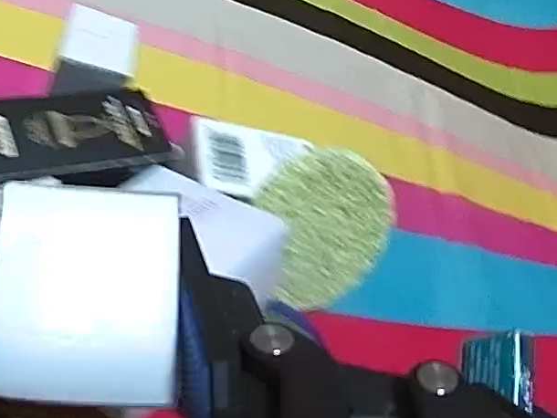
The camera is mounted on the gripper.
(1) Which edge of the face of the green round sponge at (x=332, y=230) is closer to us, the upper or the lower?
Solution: upper
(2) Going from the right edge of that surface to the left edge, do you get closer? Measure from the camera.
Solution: yep
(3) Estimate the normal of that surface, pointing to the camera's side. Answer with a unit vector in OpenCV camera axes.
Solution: (0.49, 0.42, -0.77)
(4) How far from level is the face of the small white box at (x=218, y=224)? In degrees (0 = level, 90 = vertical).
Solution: 32 degrees
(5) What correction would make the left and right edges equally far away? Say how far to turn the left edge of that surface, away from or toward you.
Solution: 0 degrees
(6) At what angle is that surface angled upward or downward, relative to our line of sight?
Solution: up by 50 degrees
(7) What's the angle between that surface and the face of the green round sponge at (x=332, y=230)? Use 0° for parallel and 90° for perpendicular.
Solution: 79 degrees
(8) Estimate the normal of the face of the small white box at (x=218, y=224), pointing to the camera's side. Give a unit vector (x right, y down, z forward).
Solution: (0.06, -0.78, -0.62)
